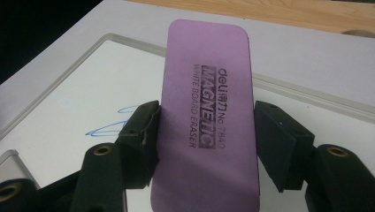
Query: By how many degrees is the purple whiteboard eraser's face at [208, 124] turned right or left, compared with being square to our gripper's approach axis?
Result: 0°
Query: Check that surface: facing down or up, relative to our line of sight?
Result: up
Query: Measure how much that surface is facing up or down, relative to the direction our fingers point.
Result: 35° up
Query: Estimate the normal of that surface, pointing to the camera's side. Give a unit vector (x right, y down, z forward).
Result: (0.01, -0.30, -0.95)
